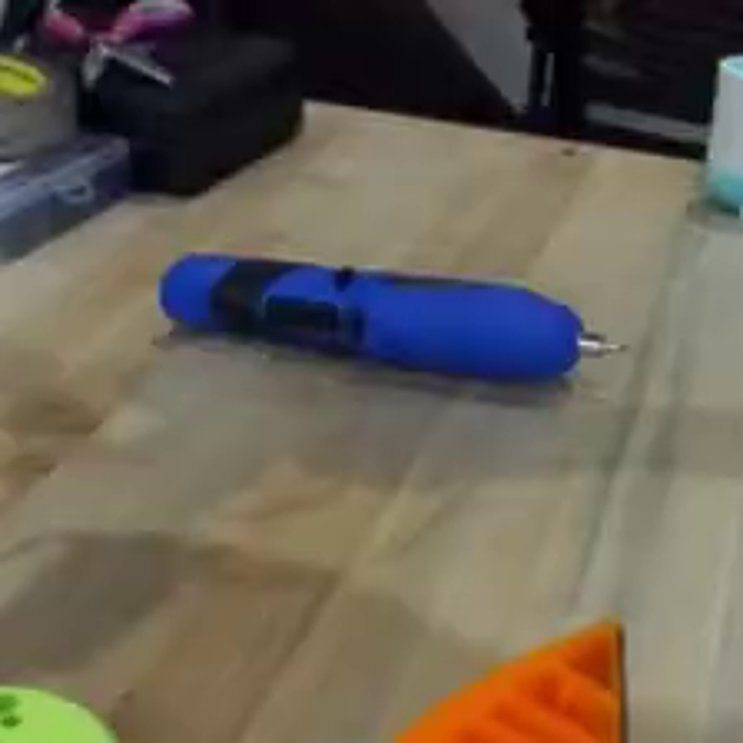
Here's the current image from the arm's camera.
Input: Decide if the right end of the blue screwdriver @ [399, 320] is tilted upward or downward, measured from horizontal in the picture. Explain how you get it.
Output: Ends: right [621, 352]; left [160, 286]
Result: Down.
